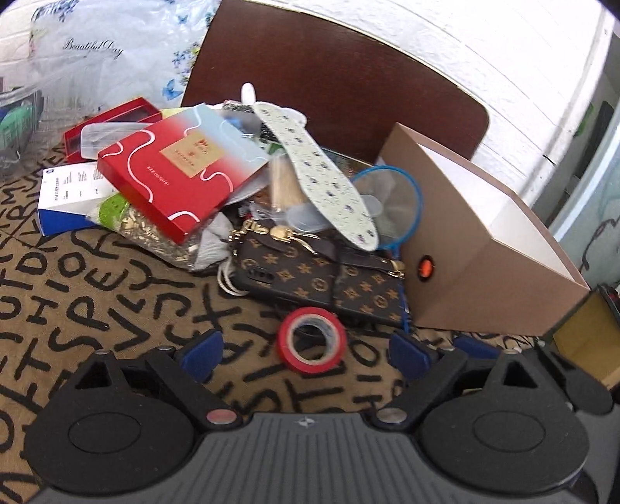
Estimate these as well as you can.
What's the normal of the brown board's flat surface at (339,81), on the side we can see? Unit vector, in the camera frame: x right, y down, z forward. x=-0.03, y=0.59, z=-0.81
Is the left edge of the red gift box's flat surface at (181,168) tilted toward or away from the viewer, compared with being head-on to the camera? Toward
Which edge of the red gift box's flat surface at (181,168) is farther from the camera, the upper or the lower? Upper
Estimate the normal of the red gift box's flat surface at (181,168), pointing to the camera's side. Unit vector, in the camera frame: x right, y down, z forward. x=0.57, y=-0.47, z=-0.68
